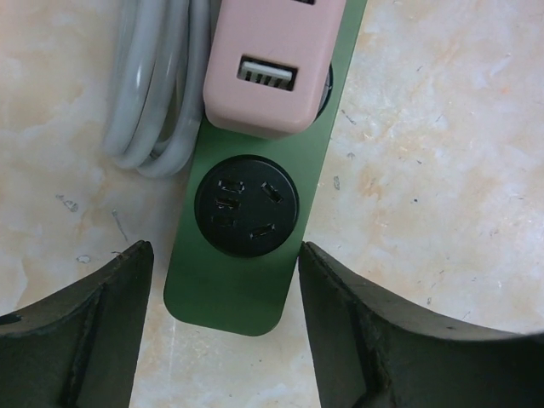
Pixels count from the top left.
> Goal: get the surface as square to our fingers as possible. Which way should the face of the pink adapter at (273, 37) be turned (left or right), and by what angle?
0 deg.
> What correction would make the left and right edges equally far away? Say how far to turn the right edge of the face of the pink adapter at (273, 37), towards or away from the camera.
Turn it towards the camera by 7 deg.
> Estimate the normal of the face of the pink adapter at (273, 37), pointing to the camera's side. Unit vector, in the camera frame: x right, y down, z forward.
(0.13, 0.19, -0.97)
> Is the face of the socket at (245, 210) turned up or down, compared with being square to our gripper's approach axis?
Up.
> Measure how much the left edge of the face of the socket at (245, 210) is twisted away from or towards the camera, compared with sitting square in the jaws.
Towards by 3 deg.
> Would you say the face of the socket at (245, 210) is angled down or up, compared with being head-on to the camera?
Down.
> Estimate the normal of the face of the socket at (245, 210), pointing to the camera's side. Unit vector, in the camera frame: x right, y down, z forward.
(0.18, 0.18, -0.97)
